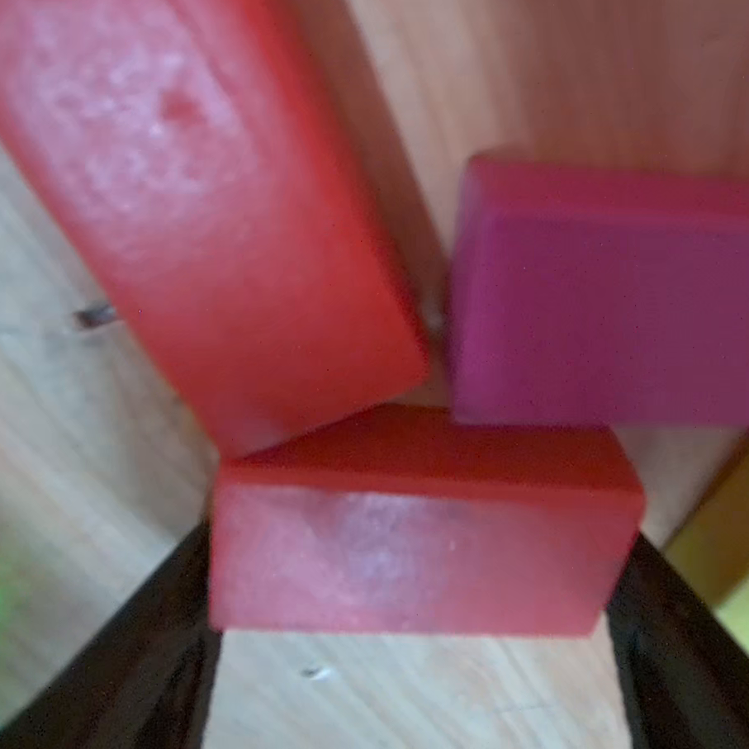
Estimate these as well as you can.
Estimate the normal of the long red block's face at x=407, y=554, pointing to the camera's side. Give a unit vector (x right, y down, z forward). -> [0.02, 0.56, -0.83]
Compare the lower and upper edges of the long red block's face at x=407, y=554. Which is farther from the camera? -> The lower edge
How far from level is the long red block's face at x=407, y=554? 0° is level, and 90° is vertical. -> 3°
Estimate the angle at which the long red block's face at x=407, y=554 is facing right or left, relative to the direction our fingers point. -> Right by 4°
